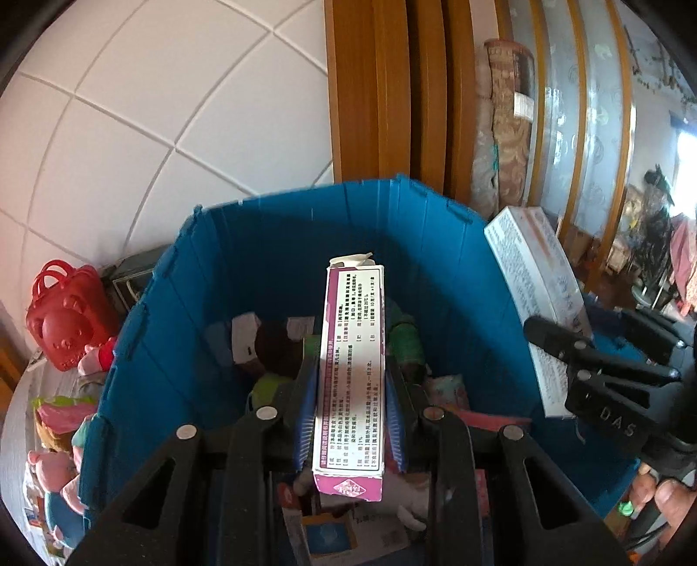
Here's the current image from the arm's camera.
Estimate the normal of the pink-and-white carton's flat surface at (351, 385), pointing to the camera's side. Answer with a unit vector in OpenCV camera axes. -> x=-0.14, y=-0.58, z=-0.80
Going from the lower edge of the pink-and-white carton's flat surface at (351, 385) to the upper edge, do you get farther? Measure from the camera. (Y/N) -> Y
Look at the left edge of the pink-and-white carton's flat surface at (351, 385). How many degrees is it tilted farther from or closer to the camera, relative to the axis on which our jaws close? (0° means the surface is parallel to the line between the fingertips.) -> Farther from the camera by 9 degrees
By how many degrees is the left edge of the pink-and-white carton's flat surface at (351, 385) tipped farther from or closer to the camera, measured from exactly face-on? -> Farther from the camera by 8 degrees
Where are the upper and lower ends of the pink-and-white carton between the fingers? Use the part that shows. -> (354, 253) and (348, 501)
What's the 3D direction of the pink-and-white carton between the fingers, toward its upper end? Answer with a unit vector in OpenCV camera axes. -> x=0.03, y=-0.81, z=0.59
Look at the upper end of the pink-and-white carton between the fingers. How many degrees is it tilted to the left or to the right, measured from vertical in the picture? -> To the right by 1 degree
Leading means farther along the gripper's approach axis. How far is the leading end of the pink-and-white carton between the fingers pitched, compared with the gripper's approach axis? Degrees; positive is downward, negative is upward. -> -40
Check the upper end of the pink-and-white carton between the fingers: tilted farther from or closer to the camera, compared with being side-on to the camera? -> Farther from the camera
